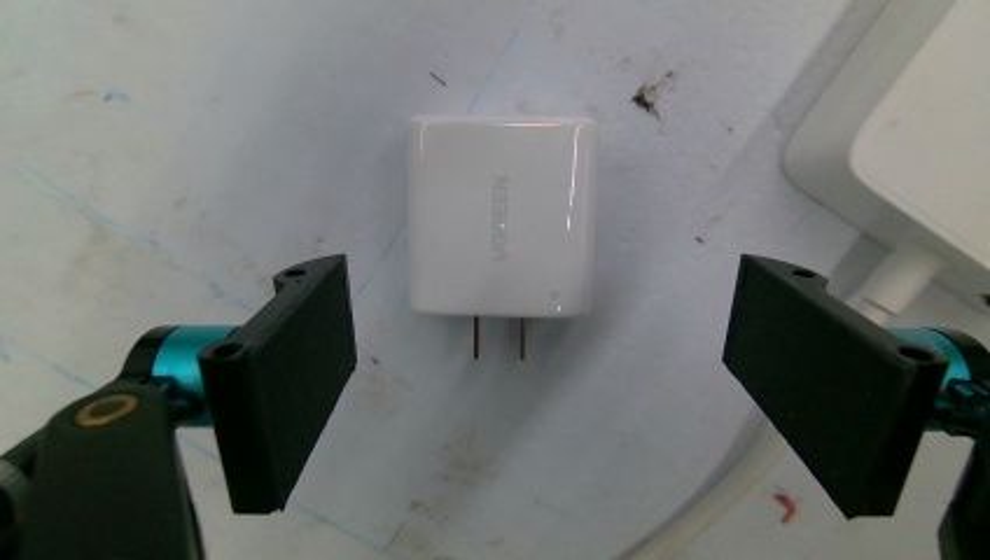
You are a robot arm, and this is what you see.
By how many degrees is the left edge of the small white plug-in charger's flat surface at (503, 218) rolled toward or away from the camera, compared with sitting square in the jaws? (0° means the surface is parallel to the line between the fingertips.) 3° away from the camera
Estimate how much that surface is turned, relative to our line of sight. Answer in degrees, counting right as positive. -2
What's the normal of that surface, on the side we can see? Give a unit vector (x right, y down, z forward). (-0.05, 0.13, -0.99)
